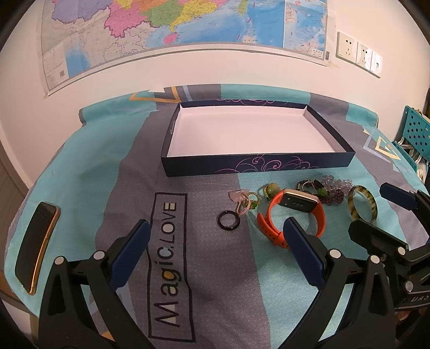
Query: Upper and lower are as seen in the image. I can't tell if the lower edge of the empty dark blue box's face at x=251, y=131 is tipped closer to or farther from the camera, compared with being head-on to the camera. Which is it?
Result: closer
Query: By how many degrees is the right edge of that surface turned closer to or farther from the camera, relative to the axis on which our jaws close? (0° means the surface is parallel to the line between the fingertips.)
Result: closer by 1 degree
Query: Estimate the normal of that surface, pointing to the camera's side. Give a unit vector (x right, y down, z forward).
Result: (-0.01, -0.68, -0.73)
